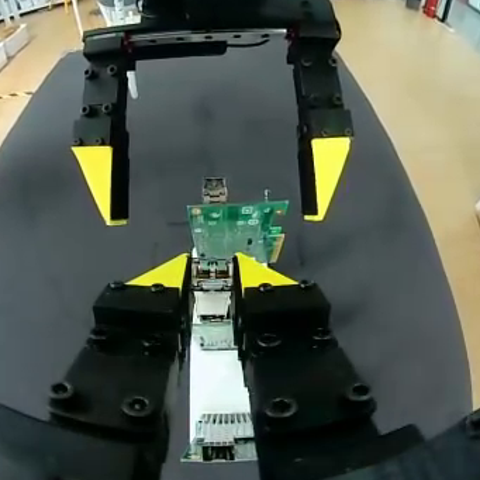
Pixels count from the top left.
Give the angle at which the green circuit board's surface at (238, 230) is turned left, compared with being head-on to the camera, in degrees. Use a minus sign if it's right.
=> -8
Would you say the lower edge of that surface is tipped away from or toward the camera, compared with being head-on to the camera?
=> Away
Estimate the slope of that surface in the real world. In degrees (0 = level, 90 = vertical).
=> 84°
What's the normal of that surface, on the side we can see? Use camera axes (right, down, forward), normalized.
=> (0.08, 0.84, -0.53)
